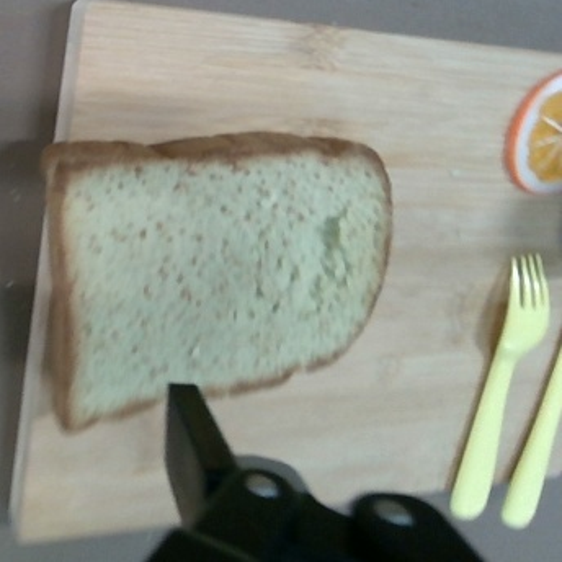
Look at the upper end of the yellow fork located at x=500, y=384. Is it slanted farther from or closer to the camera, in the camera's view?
Closer.
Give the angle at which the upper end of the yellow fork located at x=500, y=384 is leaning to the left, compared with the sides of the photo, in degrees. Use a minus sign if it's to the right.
-17
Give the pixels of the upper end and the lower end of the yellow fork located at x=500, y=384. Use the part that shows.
x=539, y=256 and x=460, y=518
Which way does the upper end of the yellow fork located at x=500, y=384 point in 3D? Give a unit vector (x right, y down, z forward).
x=0.14, y=-0.87, z=-0.47
